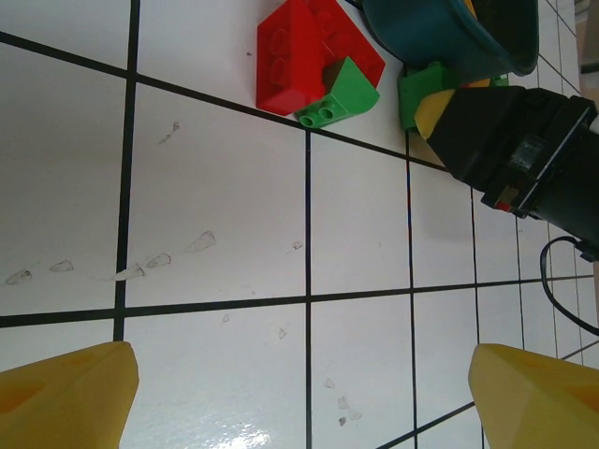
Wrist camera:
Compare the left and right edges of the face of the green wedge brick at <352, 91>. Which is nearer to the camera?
Left.
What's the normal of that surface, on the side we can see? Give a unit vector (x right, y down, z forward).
(0.63, -0.02, -0.78)
